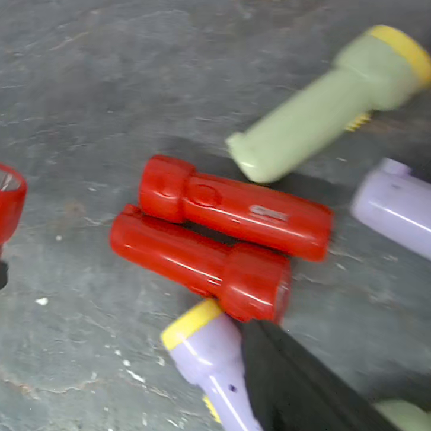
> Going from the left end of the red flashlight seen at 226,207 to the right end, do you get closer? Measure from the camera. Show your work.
Ends: right 329,240; left 141,179
Axis, left to right (right, down, forward): [0.94, 0.28, -0.18]
Result: Yep.
